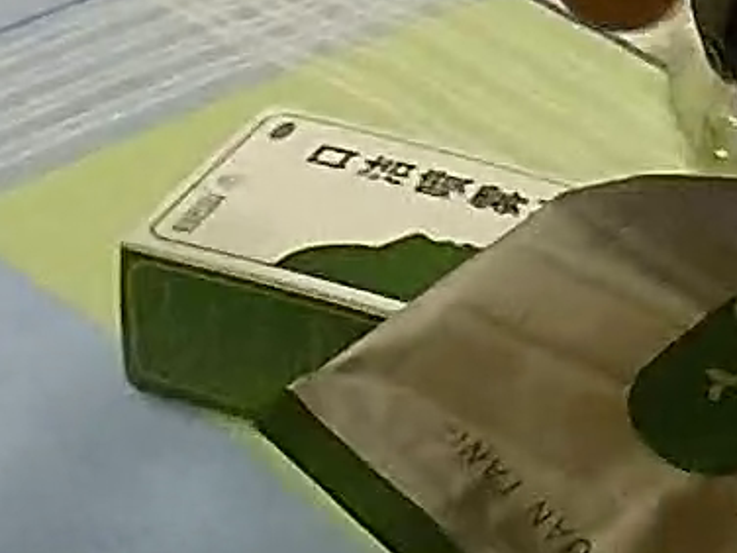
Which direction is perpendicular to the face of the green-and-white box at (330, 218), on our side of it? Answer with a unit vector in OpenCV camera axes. x=0.00, y=-0.81, z=-0.59
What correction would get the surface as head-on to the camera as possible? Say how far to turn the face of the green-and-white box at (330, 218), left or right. Turn it 2° right.
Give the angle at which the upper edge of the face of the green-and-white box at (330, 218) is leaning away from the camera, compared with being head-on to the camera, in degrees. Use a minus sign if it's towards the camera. 56
